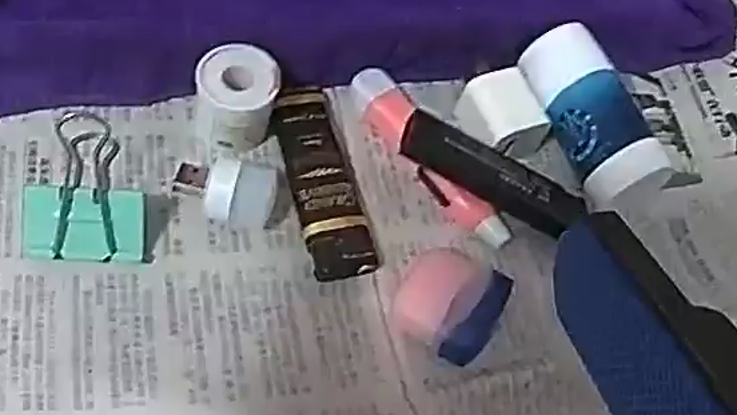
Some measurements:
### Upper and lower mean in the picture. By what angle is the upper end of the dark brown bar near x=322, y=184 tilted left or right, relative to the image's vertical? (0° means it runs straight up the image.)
left by 16°

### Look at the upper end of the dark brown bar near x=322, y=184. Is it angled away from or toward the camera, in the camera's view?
away

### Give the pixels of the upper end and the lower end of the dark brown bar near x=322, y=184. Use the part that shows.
x=293, y=87 and x=349, y=281

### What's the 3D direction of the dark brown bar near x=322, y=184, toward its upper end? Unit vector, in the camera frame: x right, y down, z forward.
x=-0.28, y=-0.87, z=0.41

